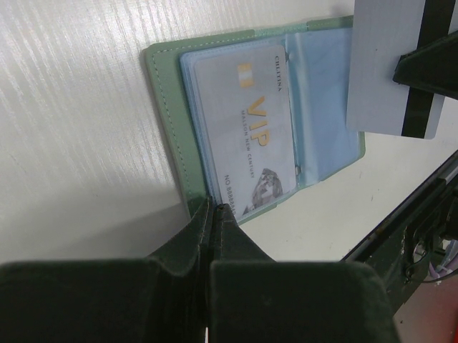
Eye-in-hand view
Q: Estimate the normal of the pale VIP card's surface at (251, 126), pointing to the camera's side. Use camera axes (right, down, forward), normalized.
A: [0.55, 0.24, -0.80]
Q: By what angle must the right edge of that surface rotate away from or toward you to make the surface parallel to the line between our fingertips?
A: turn it toward me by 34 deg
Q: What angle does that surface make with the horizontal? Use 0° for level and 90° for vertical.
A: 3 deg
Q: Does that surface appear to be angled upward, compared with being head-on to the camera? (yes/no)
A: no
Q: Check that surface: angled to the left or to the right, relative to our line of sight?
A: right
